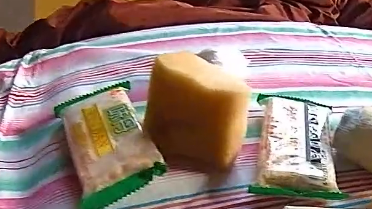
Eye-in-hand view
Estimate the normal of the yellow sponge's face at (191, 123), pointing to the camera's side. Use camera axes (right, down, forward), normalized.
(-0.49, 0.40, -0.77)
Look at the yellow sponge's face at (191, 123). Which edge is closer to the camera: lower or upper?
The upper edge
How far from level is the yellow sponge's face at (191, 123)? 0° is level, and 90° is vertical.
85 deg
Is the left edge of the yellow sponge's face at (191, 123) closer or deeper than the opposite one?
Deeper
